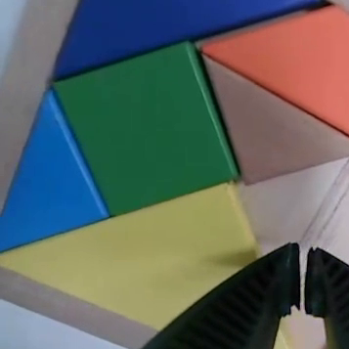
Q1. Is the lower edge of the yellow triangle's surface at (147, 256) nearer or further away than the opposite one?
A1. further away

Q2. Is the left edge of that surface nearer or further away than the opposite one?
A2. further away

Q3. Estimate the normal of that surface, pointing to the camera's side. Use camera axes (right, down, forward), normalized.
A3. x=-0.22, y=0.22, z=-0.95

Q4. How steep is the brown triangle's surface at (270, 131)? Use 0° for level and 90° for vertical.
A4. 4 deg

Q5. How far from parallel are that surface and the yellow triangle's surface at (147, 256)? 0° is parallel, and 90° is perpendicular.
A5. 1 deg

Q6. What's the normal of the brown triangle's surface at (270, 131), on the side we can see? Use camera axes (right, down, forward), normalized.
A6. x=-0.24, y=0.23, z=-0.94

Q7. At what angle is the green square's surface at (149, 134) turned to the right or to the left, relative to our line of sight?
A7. 18 deg to the left

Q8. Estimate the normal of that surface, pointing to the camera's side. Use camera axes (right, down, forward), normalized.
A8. x=-0.25, y=0.21, z=-0.95

